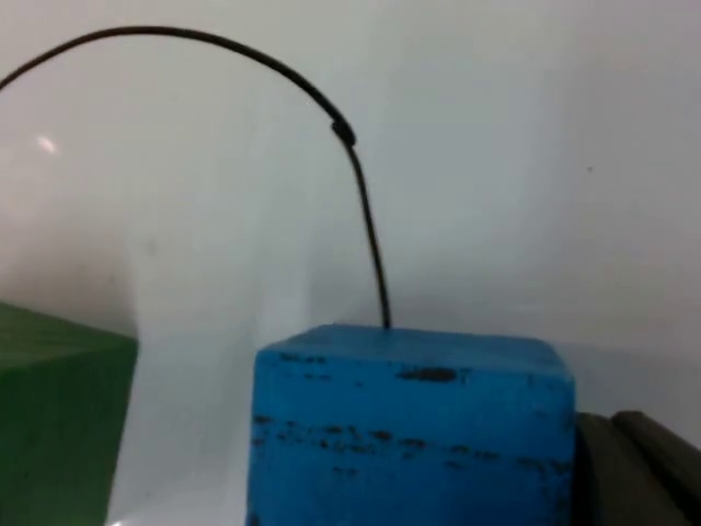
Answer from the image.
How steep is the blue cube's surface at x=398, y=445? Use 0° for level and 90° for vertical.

2 degrees

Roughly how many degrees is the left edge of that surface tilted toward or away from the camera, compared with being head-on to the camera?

Away from the camera by 8 degrees

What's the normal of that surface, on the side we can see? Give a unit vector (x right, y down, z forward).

[-0.20, -0.09, -0.98]

